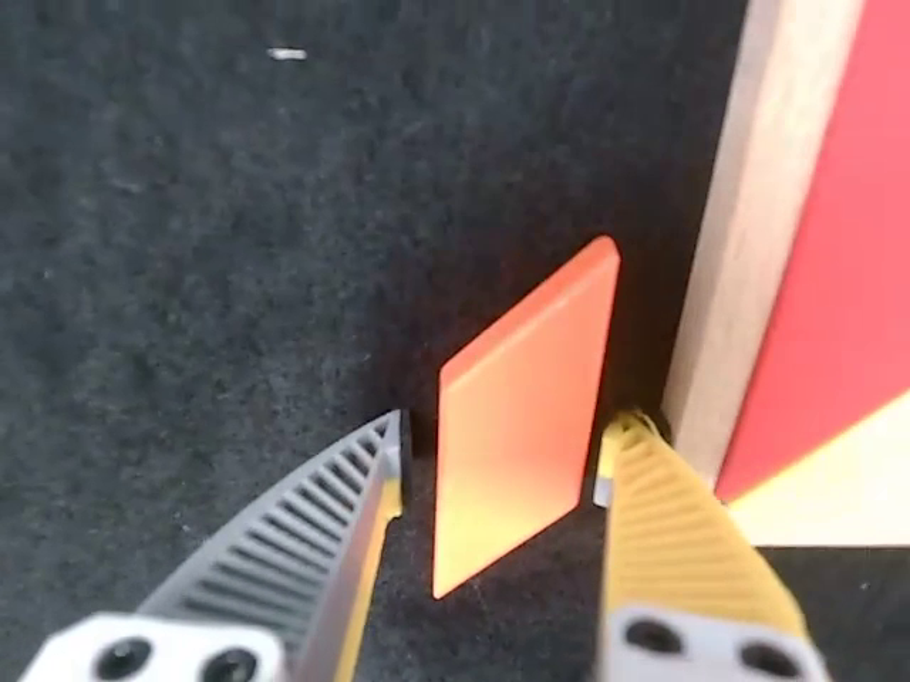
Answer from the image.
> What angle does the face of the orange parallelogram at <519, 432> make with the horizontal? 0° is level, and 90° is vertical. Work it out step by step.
Normal (right, down, forward): [0.08, 0.49, -0.87]
Up: [0.03, 0.49, -0.87]
Result: 3 degrees
